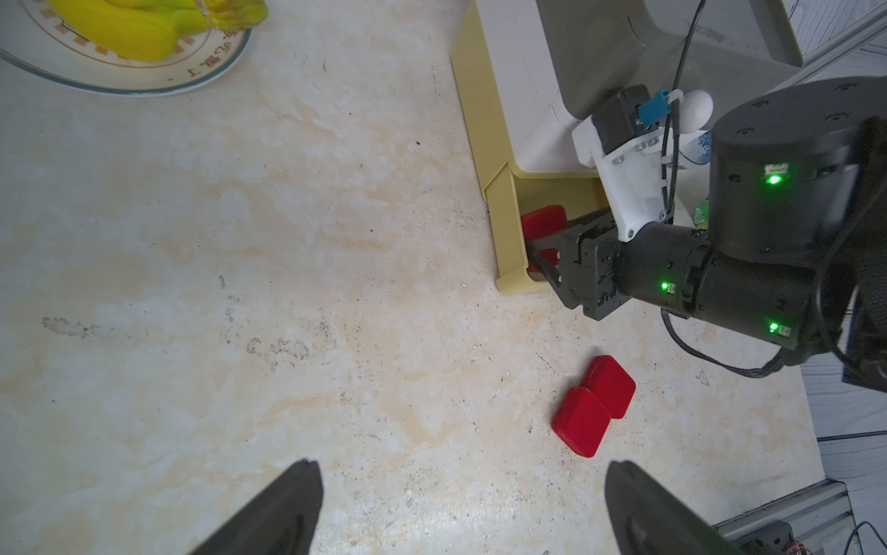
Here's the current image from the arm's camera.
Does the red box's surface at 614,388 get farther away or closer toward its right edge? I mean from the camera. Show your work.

Normal (right, down, forward): (0.36, -0.25, -0.90)
Result: Farther away

